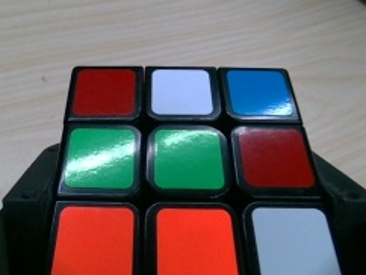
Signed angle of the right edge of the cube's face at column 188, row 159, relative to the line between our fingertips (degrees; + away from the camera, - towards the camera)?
0
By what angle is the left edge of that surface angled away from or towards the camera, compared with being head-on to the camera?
Towards the camera by 7 degrees.
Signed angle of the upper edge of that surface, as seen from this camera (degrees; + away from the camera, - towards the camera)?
29
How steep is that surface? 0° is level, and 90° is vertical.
3 degrees.
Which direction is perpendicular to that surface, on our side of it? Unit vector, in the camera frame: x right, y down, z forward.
(0.09, -0.53, -0.84)
